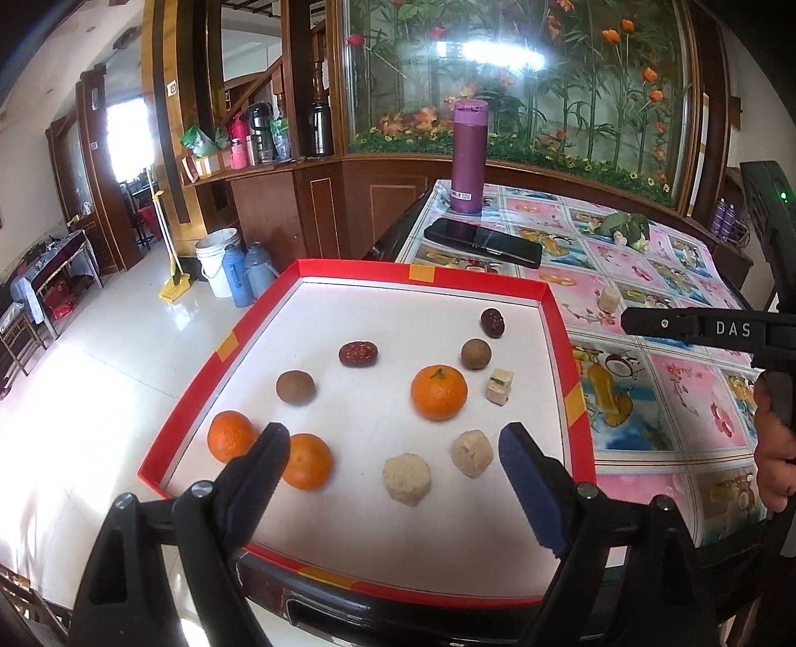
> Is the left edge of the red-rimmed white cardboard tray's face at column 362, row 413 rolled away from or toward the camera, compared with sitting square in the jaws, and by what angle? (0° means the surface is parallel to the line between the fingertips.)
Away from the camera by 2 degrees.
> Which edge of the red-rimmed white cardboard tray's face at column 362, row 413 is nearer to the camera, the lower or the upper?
The lower edge.
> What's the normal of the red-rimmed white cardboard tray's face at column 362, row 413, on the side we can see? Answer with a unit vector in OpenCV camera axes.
[-0.01, -0.77, -0.63]
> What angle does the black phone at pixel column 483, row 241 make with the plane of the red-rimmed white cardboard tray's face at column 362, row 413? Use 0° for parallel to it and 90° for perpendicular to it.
2 degrees.
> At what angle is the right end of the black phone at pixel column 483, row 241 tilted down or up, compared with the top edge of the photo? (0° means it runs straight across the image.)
Down by 15 degrees.
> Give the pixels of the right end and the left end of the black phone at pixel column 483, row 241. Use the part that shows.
column 541, row 258 and column 425, row 227
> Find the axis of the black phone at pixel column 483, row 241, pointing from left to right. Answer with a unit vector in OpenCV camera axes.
[0.90, 0.30, -0.32]
